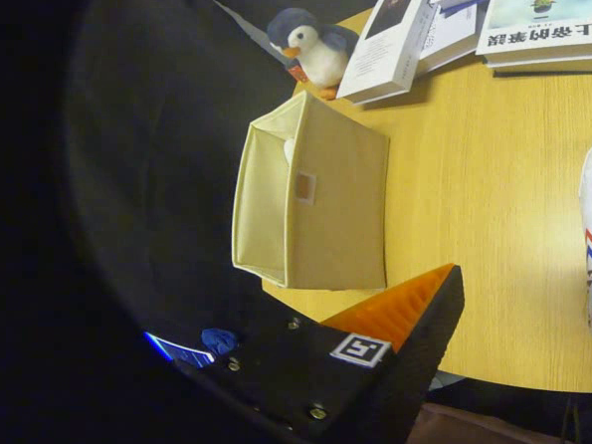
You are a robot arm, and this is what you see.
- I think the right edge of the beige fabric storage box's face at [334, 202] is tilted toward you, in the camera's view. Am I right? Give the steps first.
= Normal (right, down, forward): (0.55, -0.01, -0.84)
Result: No
